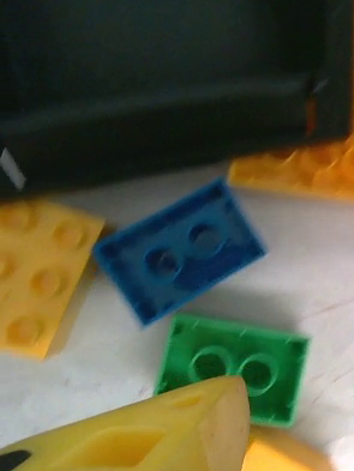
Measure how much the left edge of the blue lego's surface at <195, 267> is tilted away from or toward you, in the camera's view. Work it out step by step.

Normal (right, down, forward): [-0.16, -0.06, -0.99]
Result: 7° away from me

